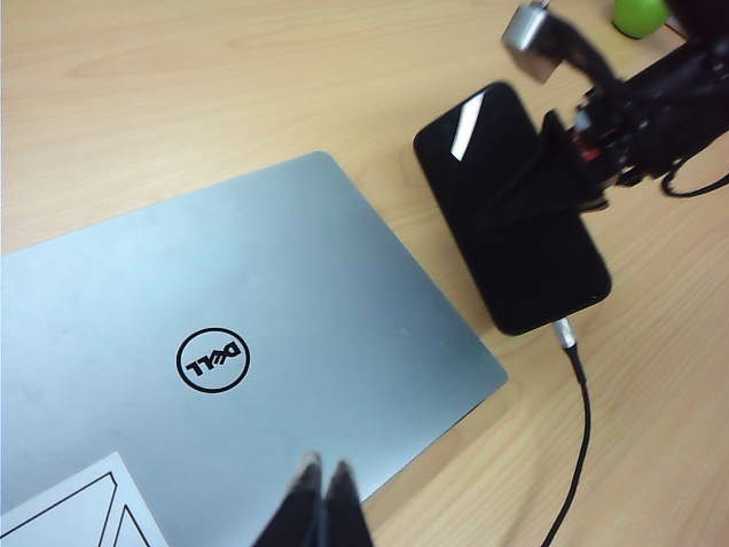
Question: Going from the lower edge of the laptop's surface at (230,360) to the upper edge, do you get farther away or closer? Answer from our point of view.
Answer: farther away

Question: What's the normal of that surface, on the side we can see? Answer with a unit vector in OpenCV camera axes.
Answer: [0.30, -0.51, -0.81]

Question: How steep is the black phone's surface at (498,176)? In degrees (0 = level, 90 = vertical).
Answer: 58 deg

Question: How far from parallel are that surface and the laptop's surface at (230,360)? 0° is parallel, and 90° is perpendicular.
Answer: 58 deg

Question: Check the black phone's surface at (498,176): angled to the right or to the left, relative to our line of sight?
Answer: left

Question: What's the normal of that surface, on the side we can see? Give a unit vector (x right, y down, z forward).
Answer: [-0.57, -0.06, -0.82]

